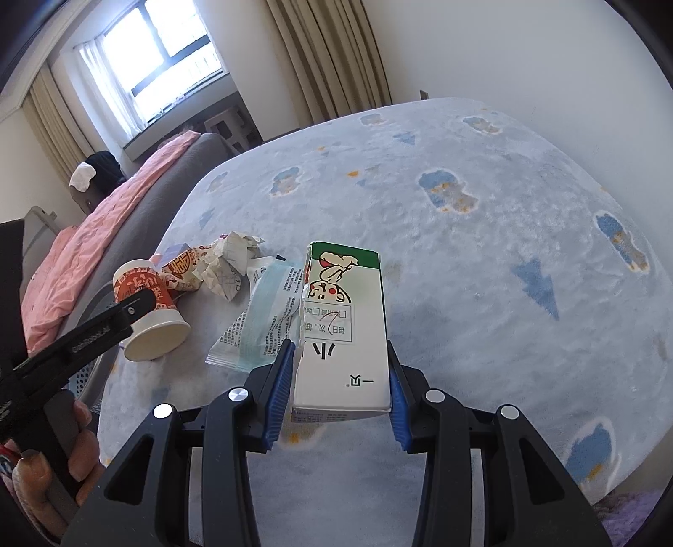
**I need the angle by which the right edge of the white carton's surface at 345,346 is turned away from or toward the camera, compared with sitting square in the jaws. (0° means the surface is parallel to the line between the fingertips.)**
Away by 7°.

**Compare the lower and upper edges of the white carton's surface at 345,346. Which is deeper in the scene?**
Upper.

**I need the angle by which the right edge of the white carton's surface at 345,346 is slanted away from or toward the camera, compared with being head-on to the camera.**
Away by 10°.

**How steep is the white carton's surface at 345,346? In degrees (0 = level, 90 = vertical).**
25°.

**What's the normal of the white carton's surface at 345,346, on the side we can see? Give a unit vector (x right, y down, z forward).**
x=0.13, y=-0.57, z=-0.81

